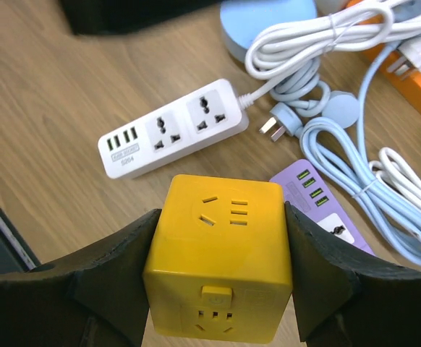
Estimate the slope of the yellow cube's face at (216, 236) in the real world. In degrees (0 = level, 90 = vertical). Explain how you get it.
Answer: Normal (right, down, forward): (0.02, -0.74, -0.67)
Up: (-0.16, -0.08, -0.98)
Result: 44 degrees
